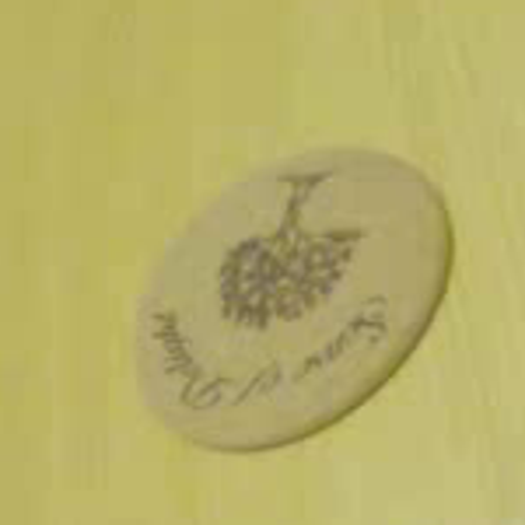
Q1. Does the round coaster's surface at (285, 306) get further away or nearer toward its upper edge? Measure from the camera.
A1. further away

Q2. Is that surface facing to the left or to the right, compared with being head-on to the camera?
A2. to the left

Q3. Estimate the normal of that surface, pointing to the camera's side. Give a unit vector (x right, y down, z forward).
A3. [-0.56, -0.54, -0.63]

